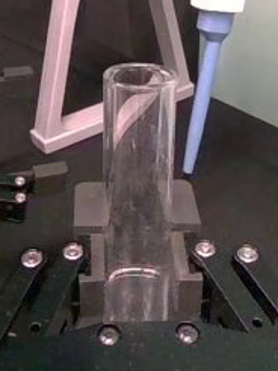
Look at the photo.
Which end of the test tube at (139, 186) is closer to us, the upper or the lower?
upper
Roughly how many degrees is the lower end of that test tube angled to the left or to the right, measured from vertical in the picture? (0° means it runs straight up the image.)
0 degrees
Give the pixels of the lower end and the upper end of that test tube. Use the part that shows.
(138, 322) and (140, 64)
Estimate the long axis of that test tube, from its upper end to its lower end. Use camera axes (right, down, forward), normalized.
(-0.02, 0.89, 0.45)
